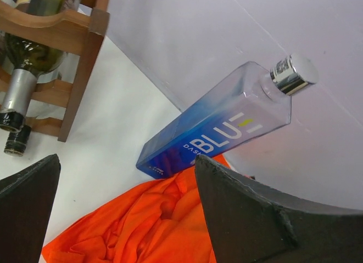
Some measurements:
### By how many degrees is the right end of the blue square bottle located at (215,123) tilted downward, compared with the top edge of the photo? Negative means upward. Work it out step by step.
Ends: right (313,65); left (137,169)
Result: -31

